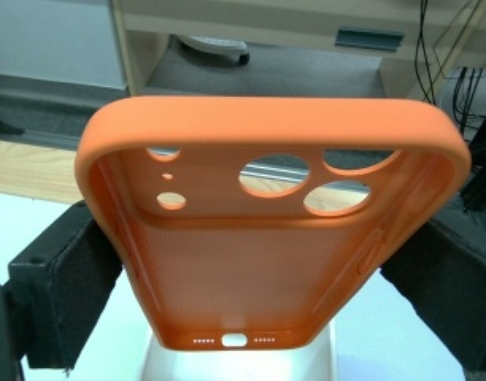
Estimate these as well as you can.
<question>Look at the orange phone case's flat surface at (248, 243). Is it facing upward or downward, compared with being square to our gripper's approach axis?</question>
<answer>downward</answer>
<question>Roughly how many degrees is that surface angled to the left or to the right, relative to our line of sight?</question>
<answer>to the right by 5°</answer>
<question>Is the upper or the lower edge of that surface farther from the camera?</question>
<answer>the lower edge</answer>
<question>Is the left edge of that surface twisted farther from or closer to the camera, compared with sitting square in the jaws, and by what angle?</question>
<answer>0°</answer>
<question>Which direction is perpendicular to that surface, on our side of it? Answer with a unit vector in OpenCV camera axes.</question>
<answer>[0.05, 0.76, -0.65]</answer>
